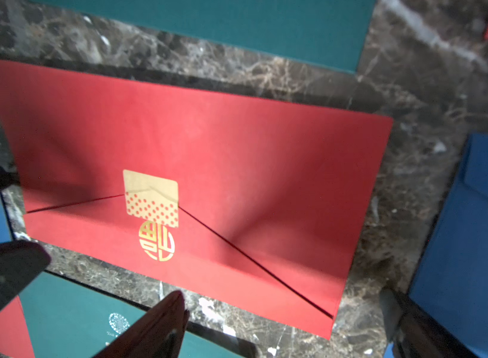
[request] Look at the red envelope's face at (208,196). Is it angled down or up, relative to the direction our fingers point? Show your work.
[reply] Normal (right, down, forward): [-0.41, 0.26, -0.87]
Fingers: [0.18, -0.43, 0.89]
Result: Up.
